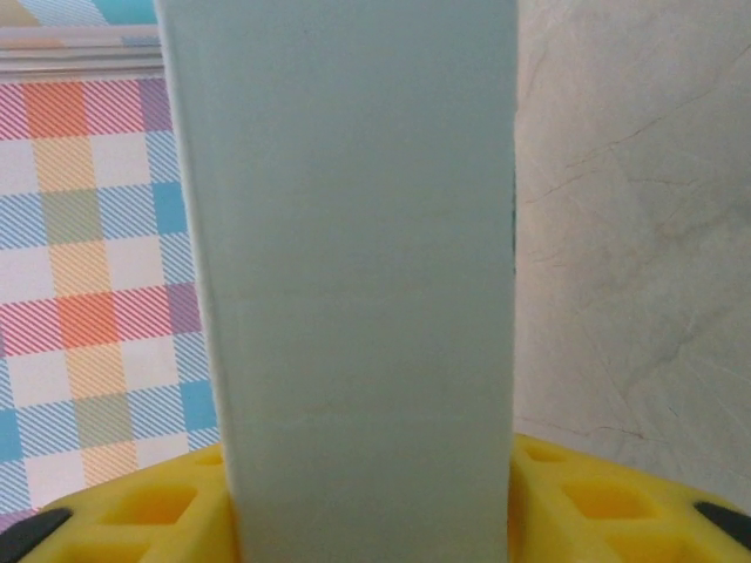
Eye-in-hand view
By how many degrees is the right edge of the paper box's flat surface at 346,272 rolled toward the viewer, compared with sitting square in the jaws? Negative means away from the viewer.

-1

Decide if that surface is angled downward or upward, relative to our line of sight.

Downward

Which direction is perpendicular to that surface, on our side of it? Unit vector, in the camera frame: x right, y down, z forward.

[0.02, 0.22, -0.98]

